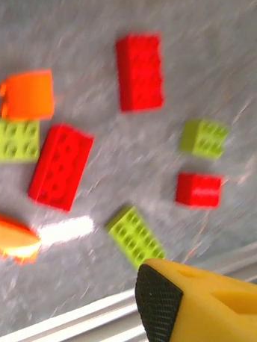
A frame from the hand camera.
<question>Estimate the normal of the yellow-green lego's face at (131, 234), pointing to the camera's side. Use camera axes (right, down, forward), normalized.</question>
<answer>x=0.56, y=0.09, z=-0.82</answer>
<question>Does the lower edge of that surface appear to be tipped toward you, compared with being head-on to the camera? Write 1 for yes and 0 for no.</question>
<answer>0</answer>
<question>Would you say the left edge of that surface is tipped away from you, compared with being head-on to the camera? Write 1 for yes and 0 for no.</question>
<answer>0</answer>
